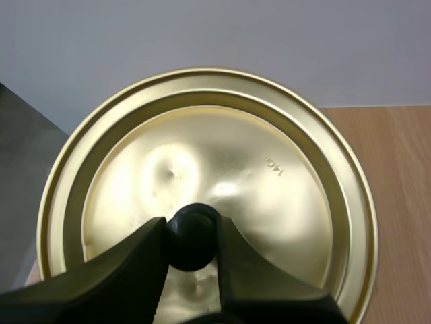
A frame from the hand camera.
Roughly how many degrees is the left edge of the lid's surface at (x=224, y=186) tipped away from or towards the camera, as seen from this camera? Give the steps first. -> Normal (right, down, forward): x=-0.10, y=-0.16, z=-0.98
Result: 4 degrees away from the camera
